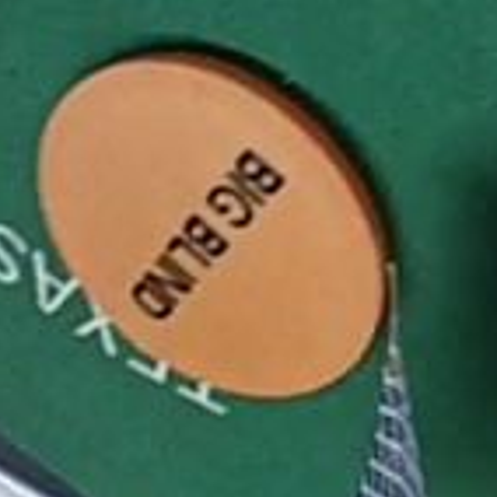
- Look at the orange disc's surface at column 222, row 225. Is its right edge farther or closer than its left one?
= Closer
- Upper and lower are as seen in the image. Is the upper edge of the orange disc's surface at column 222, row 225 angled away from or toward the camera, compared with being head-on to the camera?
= Toward
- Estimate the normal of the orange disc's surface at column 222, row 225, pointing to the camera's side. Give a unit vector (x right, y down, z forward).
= x=-0.46, y=0.54, z=-0.70
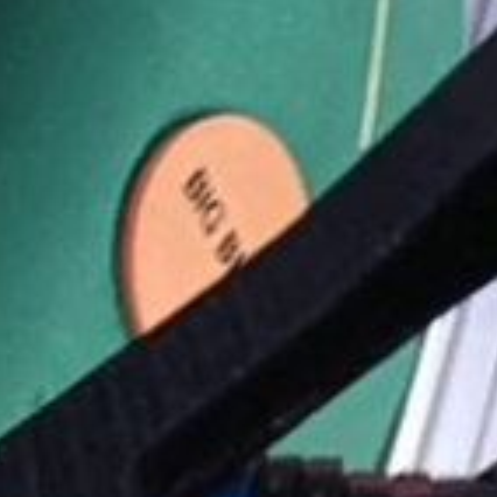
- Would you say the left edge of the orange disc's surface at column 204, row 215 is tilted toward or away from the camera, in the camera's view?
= Toward
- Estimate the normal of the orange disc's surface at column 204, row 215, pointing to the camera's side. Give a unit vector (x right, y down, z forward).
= x=0.78, y=0.04, z=-0.63
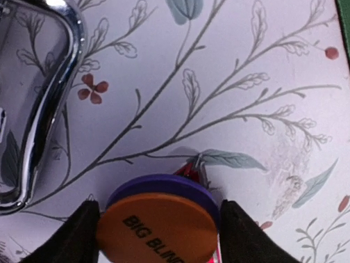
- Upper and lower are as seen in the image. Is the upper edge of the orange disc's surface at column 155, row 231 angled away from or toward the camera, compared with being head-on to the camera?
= Toward
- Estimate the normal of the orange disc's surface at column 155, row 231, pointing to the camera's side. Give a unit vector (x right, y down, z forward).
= x=0.00, y=0.34, z=-0.94
